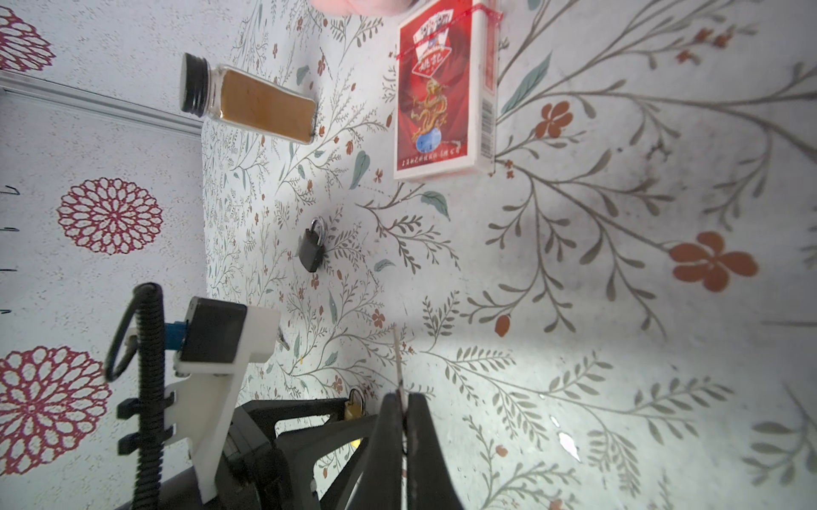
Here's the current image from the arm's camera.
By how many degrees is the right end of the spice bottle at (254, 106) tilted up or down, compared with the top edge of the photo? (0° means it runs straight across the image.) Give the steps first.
Ends: right (315, 125); left (179, 81)
Result: Down by 18°
